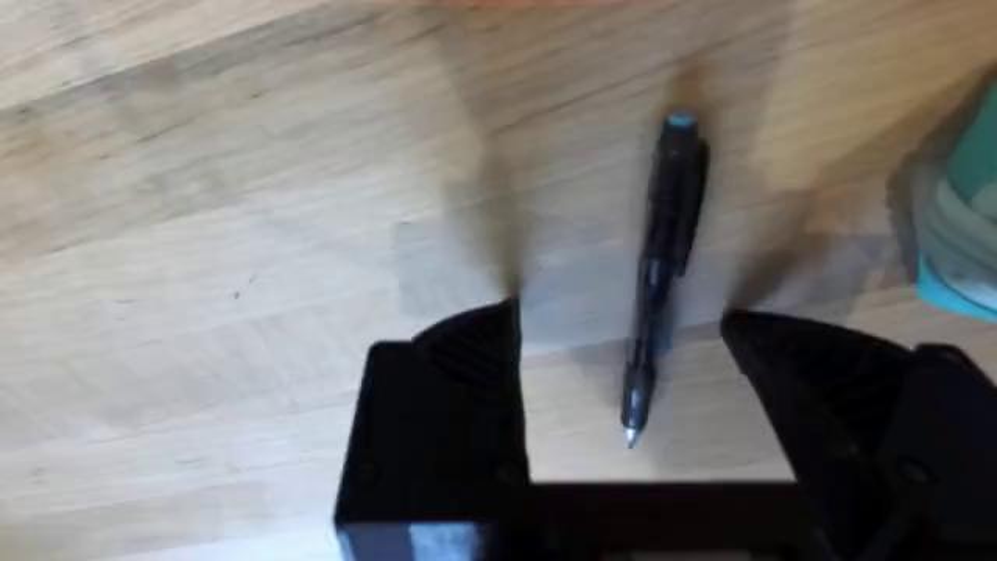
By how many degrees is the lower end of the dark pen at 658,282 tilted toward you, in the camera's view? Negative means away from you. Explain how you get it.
Ends: lower 625,445; upper 692,113
Axis, upper to lower (right, down, forward): x=0.01, y=0.81, z=0.59
Result: -38

